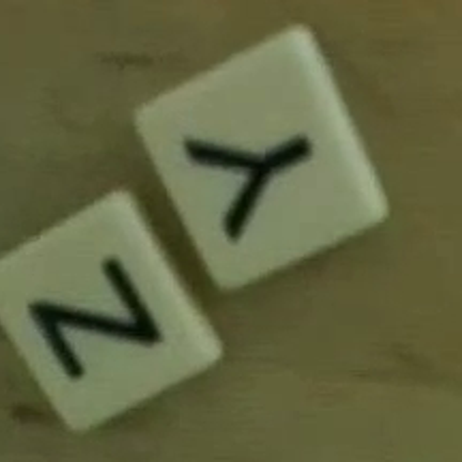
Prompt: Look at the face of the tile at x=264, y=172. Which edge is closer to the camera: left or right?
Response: the right edge

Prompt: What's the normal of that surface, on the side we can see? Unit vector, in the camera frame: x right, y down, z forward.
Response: x=-0.23, y=0.16, z=-0.96

